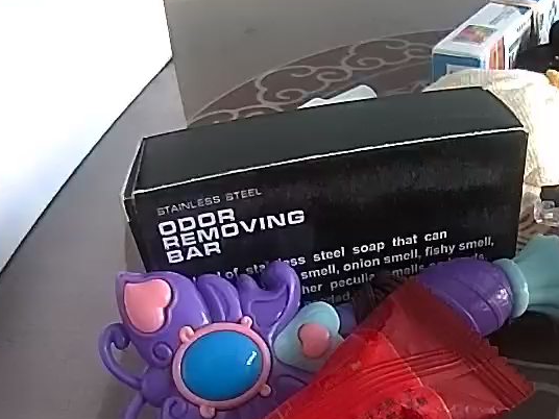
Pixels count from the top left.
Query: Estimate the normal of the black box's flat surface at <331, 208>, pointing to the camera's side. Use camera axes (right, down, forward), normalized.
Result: x=0.06, y=0.36, z=-0.93
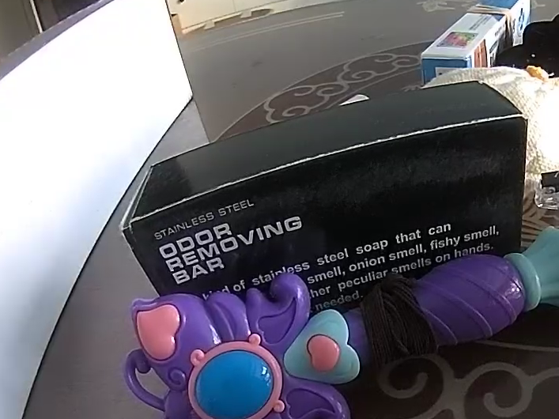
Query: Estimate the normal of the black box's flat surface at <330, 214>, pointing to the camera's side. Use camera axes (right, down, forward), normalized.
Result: x=0.05, y=0.43, z=-0.90
